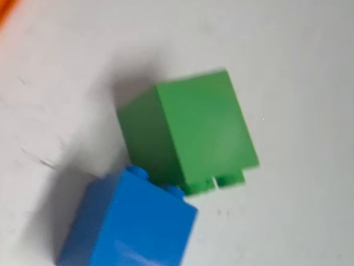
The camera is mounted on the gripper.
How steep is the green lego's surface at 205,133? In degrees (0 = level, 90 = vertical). 2°
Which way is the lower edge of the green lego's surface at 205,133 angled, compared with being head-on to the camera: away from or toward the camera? toward
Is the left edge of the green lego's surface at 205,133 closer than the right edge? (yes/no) yes
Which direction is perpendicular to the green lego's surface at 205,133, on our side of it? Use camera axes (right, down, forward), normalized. (0.52, -0.25, -0.82)
